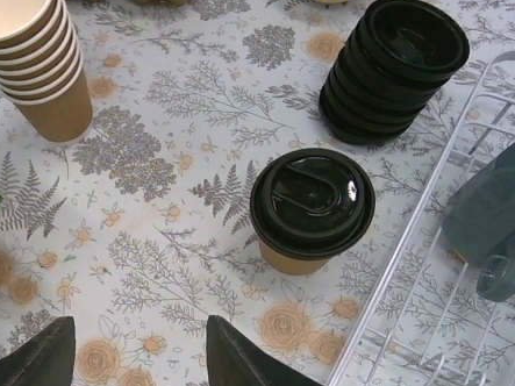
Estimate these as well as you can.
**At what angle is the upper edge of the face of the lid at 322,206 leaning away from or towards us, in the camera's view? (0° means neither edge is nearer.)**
away by 25°

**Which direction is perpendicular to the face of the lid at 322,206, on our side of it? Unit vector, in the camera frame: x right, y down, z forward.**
x=0.05, y=-0.45, z=-0.89

